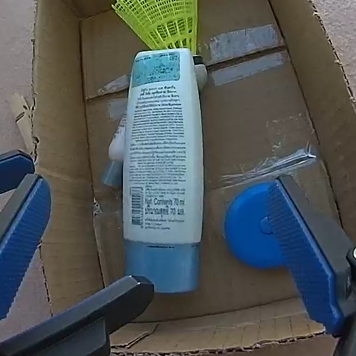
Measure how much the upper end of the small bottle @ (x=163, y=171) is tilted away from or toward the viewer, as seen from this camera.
8° away
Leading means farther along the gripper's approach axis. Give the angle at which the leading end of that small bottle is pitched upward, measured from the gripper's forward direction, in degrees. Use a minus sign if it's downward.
55
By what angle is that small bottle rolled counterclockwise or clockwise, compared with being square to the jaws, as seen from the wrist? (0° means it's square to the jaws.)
2° CW
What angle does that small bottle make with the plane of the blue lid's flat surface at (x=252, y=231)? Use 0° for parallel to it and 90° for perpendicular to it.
2°
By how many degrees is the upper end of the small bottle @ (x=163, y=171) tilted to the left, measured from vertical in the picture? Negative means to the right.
-1
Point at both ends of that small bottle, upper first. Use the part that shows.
(x=166, y=48) and (x=160, y=292)
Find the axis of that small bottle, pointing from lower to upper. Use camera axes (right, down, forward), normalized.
[0.01, -0.99, 0.10]
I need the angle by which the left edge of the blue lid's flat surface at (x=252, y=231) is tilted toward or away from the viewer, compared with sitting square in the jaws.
20° away
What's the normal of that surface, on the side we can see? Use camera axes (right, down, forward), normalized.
[-0.28, -0.13, -0.95]
